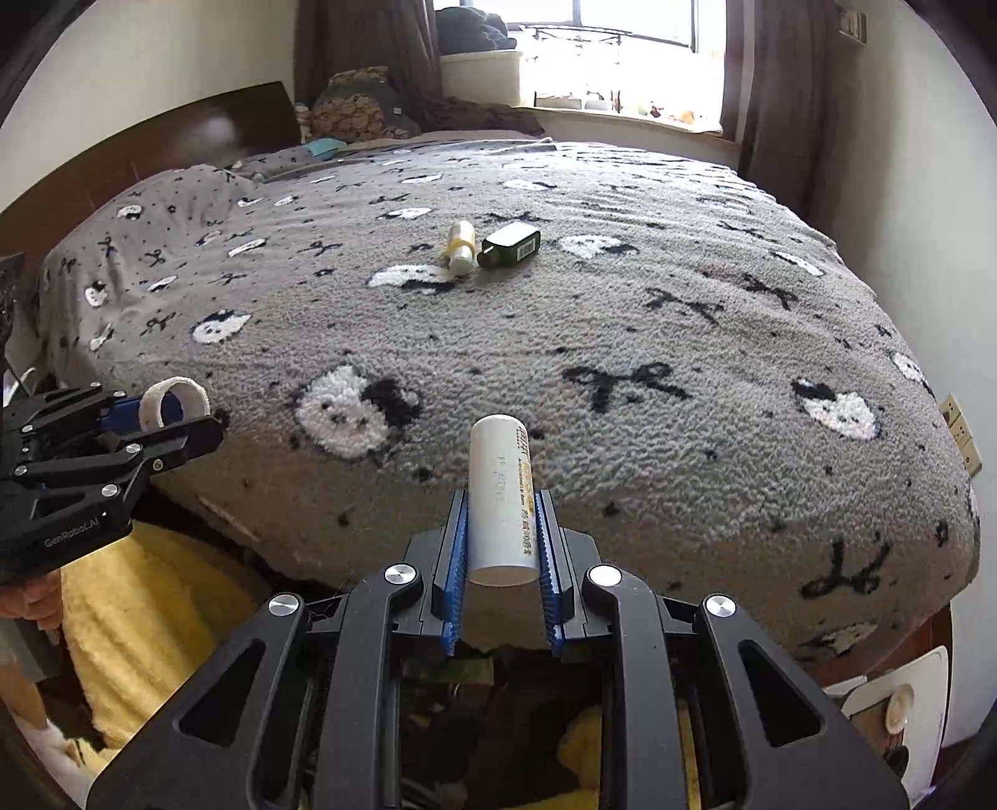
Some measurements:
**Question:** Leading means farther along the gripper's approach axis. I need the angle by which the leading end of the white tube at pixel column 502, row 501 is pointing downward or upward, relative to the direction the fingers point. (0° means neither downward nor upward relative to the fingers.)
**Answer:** upward by 30°

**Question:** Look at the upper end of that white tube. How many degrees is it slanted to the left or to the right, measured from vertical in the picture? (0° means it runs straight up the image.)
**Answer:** to the left by 2°

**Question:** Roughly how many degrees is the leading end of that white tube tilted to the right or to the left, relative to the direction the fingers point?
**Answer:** to the left by 2°

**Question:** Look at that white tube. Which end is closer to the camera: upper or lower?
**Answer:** the lower end

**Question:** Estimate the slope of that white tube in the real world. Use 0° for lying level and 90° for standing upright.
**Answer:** 2°

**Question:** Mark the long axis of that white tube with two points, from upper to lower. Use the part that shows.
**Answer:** column 498, row 415 and column 505, row 586

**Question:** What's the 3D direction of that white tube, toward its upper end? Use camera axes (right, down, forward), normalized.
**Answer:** [-0.03, -0.70, 0.71]

